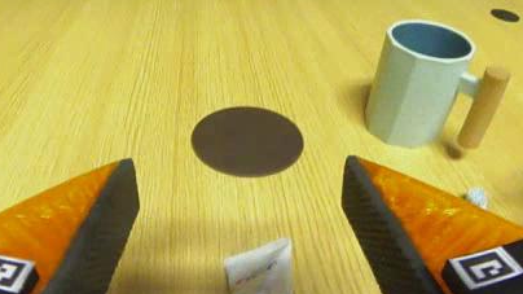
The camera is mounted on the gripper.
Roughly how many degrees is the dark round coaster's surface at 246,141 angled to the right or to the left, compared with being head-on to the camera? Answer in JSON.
{"direction": "right", "degrees": 6}
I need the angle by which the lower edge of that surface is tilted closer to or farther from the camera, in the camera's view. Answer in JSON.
{"direction": "closer", "degrees": 42}
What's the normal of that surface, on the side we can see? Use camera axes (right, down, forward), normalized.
[0.10, -0.66, -0.75]
